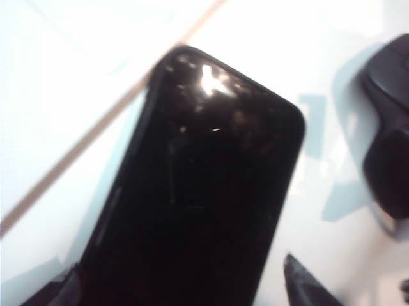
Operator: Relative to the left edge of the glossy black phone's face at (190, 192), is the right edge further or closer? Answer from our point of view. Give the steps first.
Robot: Normal (right, down, forward): x=0.39, y=0.09, z=-0.92
Result: further
